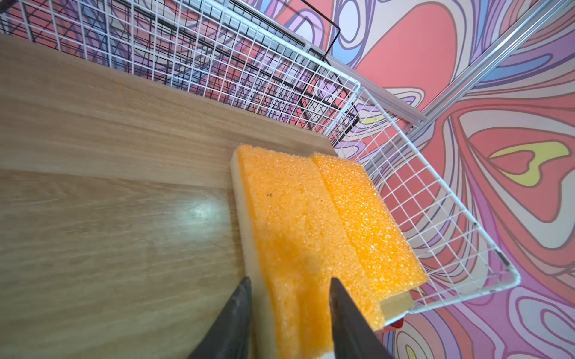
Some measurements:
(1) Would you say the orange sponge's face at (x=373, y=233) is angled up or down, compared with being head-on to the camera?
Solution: Up.
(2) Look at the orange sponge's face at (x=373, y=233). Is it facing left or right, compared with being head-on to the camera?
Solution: Right.
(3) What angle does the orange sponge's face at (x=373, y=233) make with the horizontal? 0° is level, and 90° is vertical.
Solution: 2°.
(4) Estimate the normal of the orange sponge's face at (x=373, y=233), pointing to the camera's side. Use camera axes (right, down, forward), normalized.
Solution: (0.46, -0.60, -0.65)
